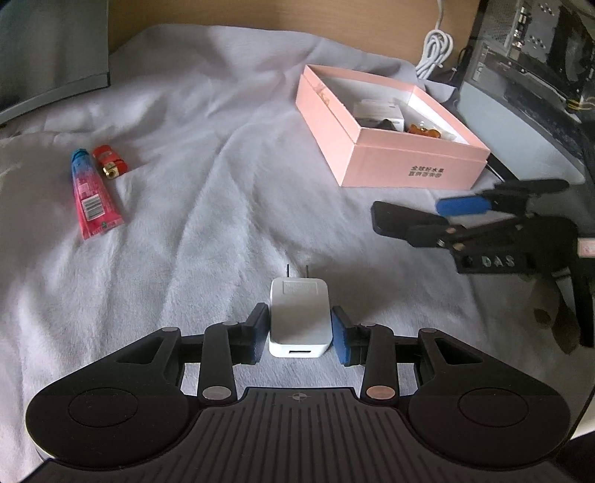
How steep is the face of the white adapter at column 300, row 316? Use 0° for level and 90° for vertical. 9°
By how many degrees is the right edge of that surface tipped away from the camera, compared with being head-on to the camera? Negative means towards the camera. 2
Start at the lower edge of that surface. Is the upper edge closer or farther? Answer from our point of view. Farther
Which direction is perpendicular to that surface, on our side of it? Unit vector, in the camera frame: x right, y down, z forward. x=0.02, y=-0.71, z=-0.70
